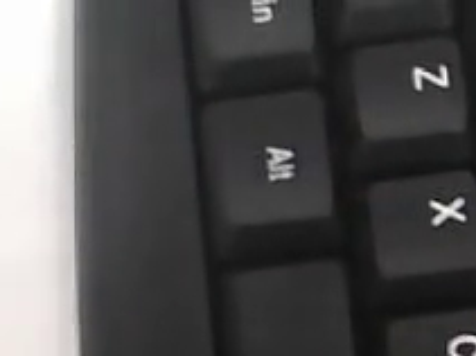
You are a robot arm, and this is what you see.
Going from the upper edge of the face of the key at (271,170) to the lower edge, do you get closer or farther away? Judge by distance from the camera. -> Closer
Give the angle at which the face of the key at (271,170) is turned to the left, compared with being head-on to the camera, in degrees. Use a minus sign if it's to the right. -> 17
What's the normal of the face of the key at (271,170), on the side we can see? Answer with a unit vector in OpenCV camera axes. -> (-0.30, -0.41, -0.86)
